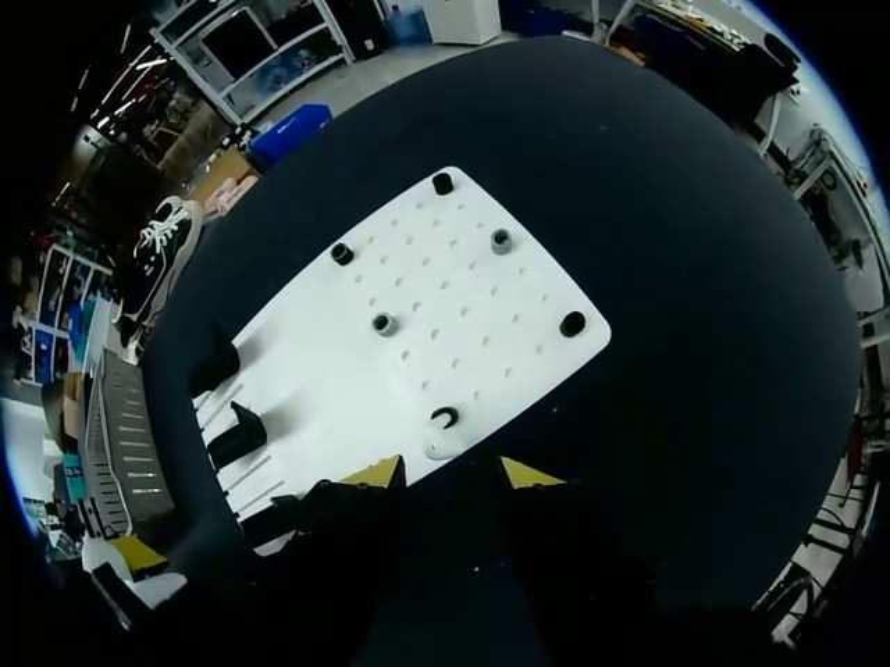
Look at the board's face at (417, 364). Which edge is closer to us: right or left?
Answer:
Right
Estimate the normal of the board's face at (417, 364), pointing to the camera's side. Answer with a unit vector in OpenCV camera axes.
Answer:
x=-0.19, y=-0.23, z=-0.95
